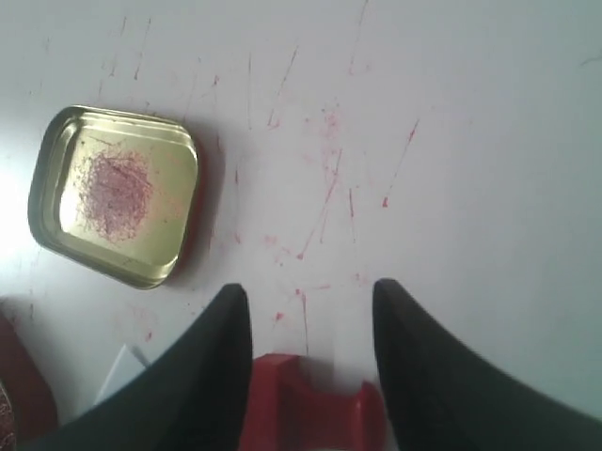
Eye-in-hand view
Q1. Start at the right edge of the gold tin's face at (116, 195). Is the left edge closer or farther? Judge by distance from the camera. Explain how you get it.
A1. Normal (right, down, forward): [-0.49, -0.12, -0.86]
Result: farther

